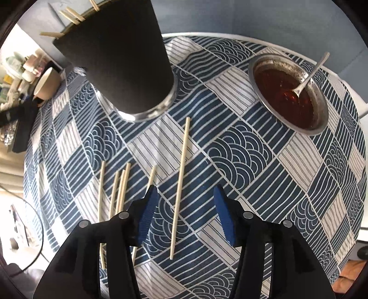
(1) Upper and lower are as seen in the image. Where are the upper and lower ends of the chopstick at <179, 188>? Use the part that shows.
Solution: <188, 116> and <170, 259>
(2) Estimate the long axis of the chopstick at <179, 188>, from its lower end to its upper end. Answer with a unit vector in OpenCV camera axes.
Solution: [0.12, -0.97, 0.22]
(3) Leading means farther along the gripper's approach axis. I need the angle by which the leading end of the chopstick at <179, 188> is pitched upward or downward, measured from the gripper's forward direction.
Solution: Up by 64°.
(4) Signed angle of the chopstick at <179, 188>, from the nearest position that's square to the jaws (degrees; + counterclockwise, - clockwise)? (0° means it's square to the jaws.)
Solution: -8
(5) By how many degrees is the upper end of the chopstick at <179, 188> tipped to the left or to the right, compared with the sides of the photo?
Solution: Right by 7°.
